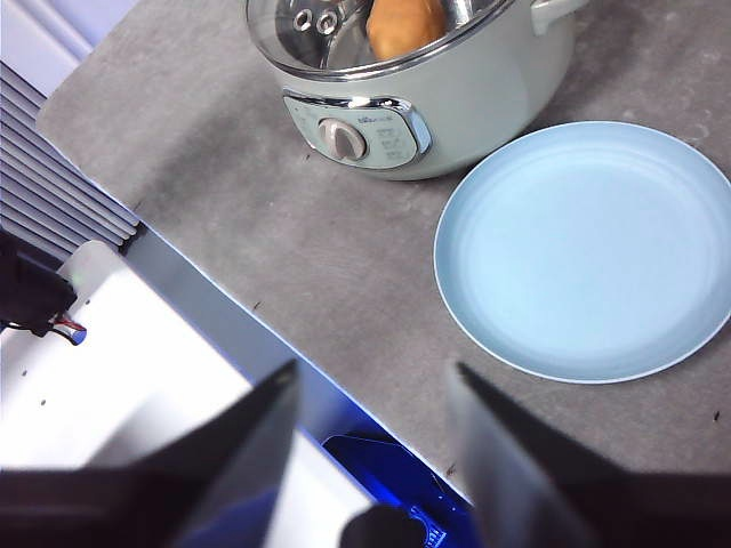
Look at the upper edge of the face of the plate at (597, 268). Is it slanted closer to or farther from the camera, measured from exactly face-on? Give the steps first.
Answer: Normal (right, down, forward): (-0.36, -0.42, -0.83)
Result: Farther.
